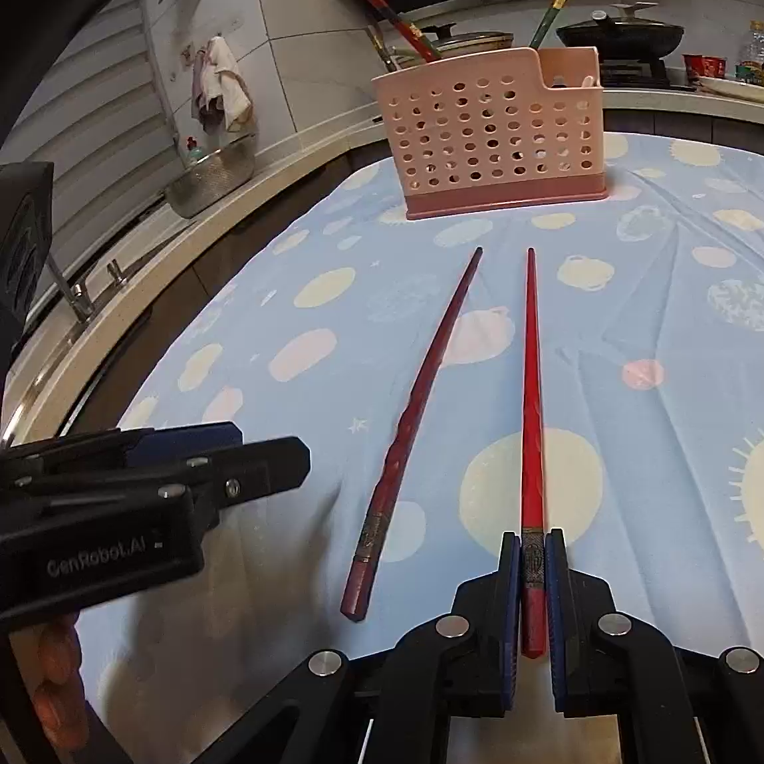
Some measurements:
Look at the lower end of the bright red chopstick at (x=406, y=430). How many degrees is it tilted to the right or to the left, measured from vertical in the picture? 19° left
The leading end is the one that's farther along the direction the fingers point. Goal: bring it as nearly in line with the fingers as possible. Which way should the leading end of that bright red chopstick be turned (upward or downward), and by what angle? turn it 39° down
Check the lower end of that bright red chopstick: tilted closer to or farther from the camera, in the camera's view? closer
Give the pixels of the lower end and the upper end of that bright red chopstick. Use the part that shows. (x=350, y=619) and (x=481, y=247)
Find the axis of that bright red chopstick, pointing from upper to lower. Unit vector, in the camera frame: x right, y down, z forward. x=-0.33, y=0.71, z=-0.62
